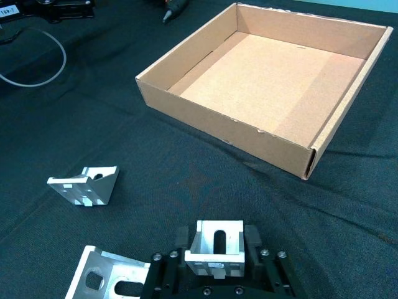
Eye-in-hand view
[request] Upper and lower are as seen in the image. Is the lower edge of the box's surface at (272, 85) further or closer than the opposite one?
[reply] closer
